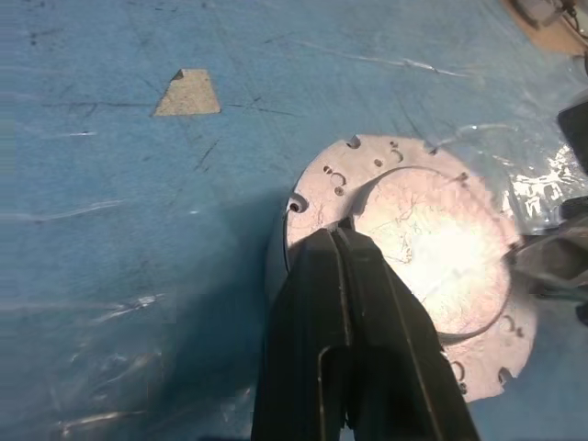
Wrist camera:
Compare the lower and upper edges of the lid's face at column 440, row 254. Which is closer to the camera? The lower edge.
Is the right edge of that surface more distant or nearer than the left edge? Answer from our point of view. More distant.
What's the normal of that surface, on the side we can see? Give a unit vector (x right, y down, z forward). x=0.32, y=-0.35, z=-0.88
